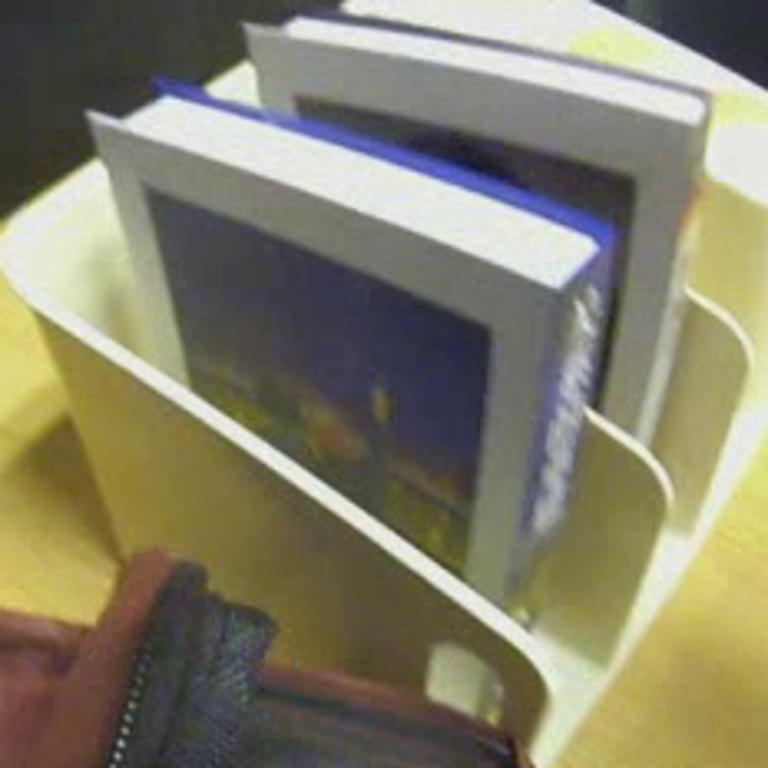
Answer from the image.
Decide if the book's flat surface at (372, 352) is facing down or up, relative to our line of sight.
Down
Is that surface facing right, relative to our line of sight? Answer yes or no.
No
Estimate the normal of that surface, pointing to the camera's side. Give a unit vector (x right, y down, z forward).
(-0.62, 0.52, -0.58)
